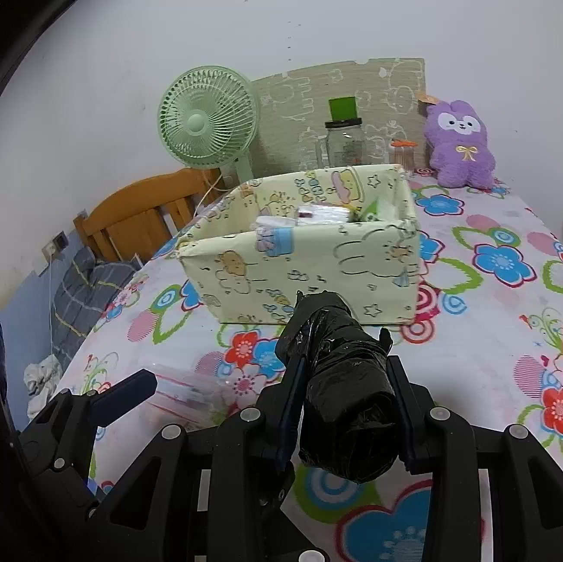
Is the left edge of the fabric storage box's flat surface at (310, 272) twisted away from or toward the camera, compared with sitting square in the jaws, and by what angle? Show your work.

Normal (right, down, forward): x=-0.26, y=0.64, z=-0.72
Line between the fingertips: x=0.97, y=0.00, z=-0.23
Result: 5° away

